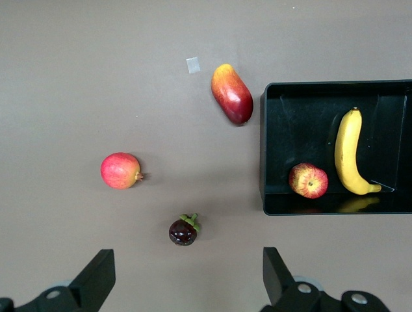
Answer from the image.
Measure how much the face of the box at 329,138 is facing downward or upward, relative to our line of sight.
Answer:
Downward by 7°.
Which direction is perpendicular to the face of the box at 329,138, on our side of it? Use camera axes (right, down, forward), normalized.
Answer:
x=-0.03, y=0.17, z=-0.99
